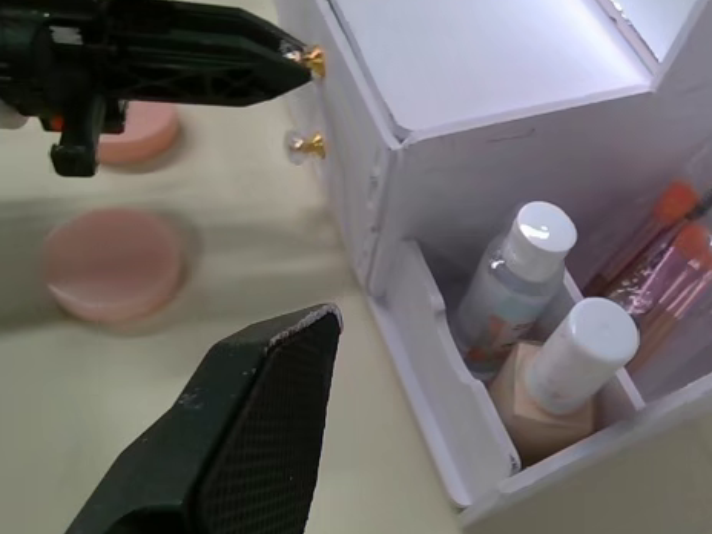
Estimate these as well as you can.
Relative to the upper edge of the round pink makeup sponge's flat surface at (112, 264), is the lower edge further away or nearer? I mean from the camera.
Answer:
nearer
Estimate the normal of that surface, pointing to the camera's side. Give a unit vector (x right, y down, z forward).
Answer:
[0.07, -0.54, -0.84]
